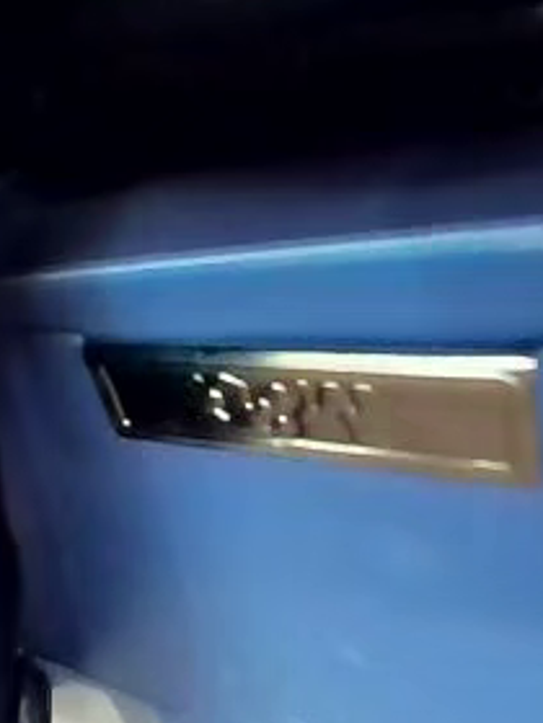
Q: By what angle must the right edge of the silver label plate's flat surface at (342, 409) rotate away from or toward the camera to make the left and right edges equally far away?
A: turn it away from the camera by 11°
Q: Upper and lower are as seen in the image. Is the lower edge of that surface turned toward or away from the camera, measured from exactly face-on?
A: away from the camera
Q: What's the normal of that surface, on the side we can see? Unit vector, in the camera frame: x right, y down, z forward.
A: (-0.22, 0.52, -0.82)
